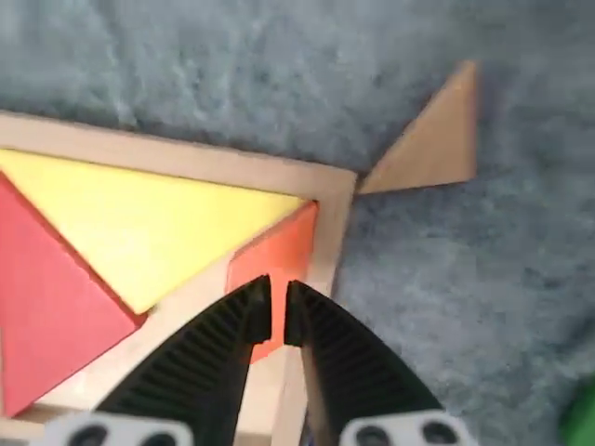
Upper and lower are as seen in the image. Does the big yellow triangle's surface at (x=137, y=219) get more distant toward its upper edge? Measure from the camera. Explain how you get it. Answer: Normal (right, down, forward): x=-0.05, y=0.31, z=-0.95
Result: No
